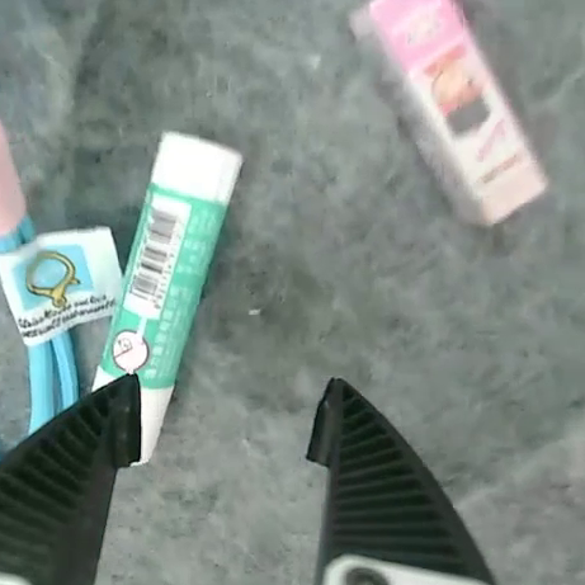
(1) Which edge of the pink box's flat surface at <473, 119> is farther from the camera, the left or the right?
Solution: right
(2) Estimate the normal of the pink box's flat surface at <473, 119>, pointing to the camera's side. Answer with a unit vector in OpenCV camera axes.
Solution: [0.21, 0.23, -0.95]
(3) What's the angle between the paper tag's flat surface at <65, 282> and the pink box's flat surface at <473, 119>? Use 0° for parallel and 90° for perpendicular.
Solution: 25 degrees
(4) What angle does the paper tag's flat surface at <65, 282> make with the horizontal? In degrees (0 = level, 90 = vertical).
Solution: 28 degrees
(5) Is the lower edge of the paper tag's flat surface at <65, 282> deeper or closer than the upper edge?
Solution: deeper
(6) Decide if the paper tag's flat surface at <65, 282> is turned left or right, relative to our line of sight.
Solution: right
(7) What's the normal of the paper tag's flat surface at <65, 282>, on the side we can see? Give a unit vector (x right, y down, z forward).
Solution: [0.46, 0.50, -0.73]
